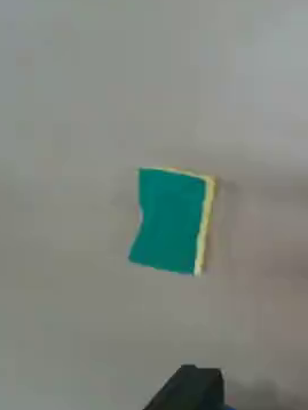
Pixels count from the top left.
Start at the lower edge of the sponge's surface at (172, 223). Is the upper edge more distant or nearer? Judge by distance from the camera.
Nearer

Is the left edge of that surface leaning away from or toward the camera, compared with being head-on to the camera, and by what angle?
24° away

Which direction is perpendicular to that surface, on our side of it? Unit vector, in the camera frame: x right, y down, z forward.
(-0.44, 0.12, -0.89)

